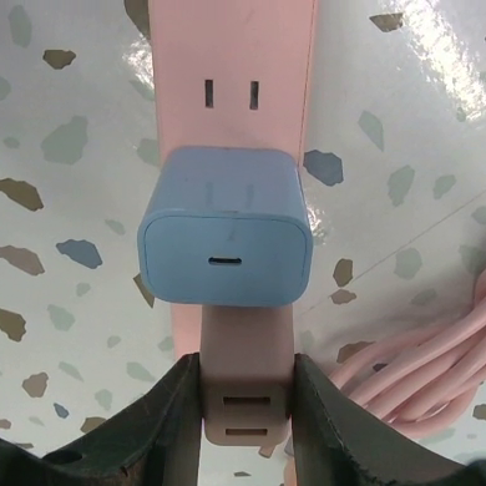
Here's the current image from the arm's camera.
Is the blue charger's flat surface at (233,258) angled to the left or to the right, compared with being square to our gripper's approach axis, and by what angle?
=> Left by 2 deg.
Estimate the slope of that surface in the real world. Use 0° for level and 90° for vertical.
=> 4 deg.
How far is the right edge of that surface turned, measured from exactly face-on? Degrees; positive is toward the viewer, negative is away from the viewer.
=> 4
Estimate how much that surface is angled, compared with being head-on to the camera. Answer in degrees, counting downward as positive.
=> 28
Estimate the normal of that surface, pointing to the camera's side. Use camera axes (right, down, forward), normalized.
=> x=-0.05, y=0.44, z=-0.89
